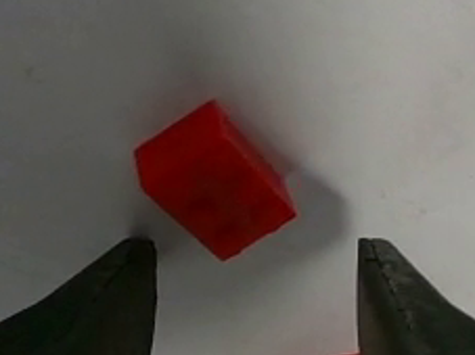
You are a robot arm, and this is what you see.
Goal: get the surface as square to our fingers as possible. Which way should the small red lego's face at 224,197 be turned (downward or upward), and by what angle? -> turn it 9° downward
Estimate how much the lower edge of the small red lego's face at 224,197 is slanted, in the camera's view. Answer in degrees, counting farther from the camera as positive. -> 43
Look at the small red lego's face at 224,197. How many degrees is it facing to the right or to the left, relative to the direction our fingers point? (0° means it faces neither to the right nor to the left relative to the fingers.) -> 14° to the right
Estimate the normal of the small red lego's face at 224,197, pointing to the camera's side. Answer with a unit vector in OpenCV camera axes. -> [0.19, 0.66, -0.73]
